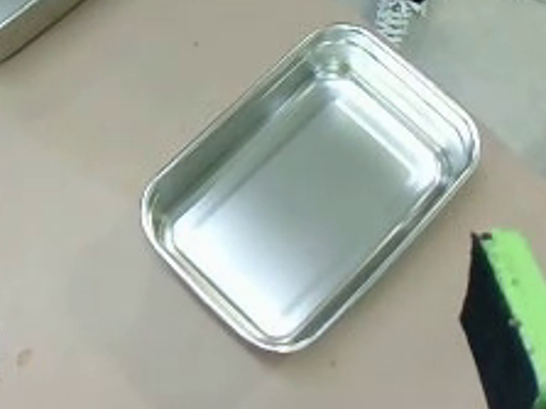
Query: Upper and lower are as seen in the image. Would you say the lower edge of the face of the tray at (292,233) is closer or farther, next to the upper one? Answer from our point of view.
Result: Closer
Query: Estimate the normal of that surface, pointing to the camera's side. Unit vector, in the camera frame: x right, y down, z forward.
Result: x=0.09, y=-0.26, z=-0.96
